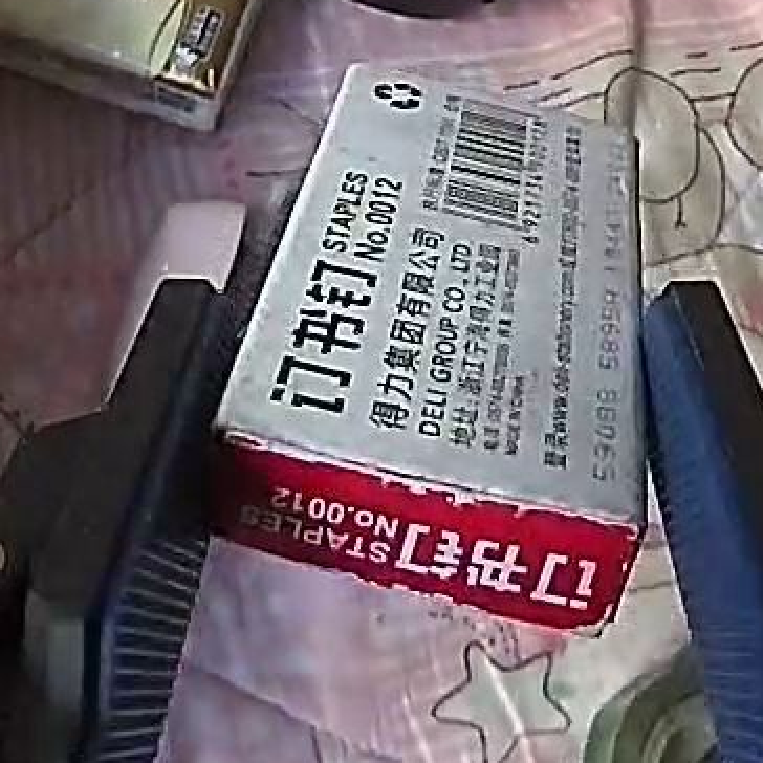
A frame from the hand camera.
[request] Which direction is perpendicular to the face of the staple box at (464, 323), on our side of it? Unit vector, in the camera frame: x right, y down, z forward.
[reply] x=0.21, y=-0.69, z=-0.69
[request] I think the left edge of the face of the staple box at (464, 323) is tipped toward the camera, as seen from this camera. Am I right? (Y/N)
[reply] Y
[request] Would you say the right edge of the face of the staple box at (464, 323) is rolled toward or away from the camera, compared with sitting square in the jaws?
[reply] away
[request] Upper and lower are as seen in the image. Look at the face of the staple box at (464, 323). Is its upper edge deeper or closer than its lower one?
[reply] deeper
